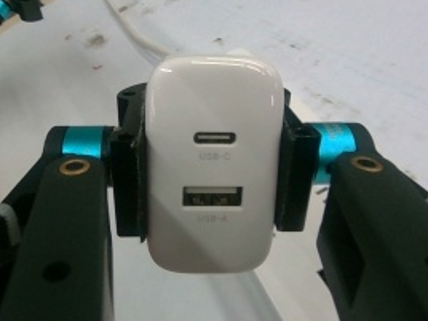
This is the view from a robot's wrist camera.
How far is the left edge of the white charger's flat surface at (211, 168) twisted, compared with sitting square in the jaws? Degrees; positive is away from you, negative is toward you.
2
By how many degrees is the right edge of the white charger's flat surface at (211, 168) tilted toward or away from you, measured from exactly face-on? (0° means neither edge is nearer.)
away by 5 degrees
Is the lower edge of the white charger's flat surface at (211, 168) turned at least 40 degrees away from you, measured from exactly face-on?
nope
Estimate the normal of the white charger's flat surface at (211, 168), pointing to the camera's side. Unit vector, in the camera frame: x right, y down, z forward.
[0.09, 0.24, -0.97]
